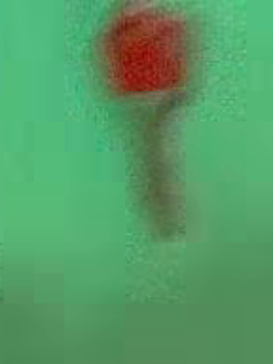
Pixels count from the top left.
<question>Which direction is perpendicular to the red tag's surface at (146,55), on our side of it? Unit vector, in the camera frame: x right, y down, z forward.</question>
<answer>[0.15, 0.33, -0.93]</answer>
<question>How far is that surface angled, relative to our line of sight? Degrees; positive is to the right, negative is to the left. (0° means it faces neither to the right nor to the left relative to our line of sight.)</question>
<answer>9</answer>
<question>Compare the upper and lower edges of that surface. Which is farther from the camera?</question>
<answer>lower</answer>
